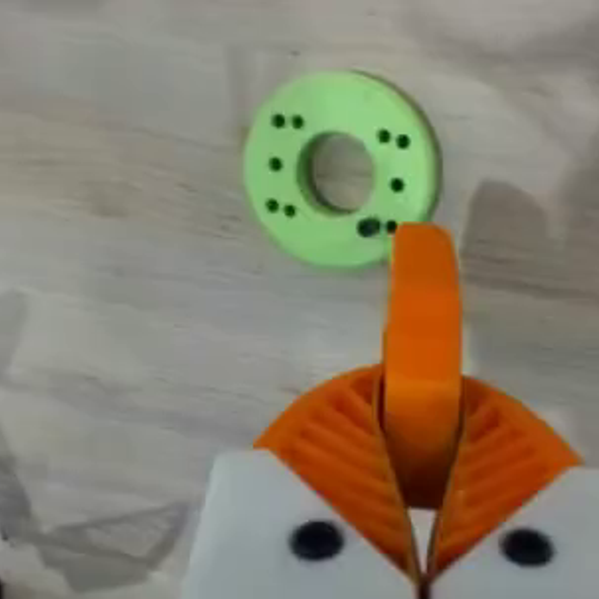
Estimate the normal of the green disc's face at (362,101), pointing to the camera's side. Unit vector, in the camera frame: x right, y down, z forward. x=-0.31, y=0.23, z=-0.92
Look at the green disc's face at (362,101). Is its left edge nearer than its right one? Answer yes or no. no
